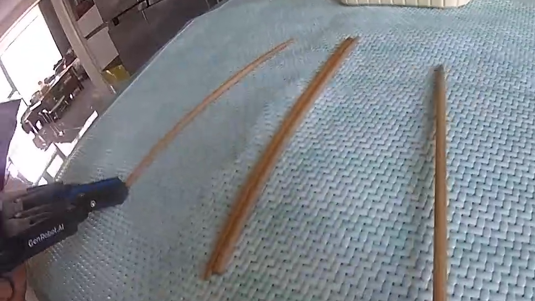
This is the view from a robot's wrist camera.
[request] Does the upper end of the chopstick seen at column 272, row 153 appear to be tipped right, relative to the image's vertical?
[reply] yep
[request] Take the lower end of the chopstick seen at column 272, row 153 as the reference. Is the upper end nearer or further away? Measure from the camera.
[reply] further away
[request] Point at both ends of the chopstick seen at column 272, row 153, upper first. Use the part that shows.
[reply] column 354, row 36 and column 210, row 281
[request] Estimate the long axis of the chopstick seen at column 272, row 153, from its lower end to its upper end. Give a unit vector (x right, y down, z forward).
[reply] [0.43, -0.72, 0.54]
